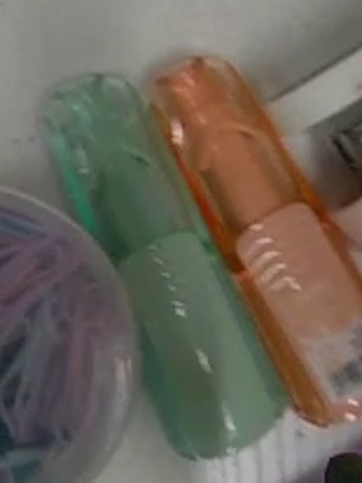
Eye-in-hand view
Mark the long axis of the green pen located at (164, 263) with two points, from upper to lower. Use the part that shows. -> (80, 74) and (244, 446)
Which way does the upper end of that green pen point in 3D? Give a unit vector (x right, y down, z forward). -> (-0.40, -0.91, -0.01)
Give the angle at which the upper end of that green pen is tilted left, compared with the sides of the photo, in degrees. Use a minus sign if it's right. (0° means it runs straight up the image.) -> 24
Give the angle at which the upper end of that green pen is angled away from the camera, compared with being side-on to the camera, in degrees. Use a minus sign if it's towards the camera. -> -1
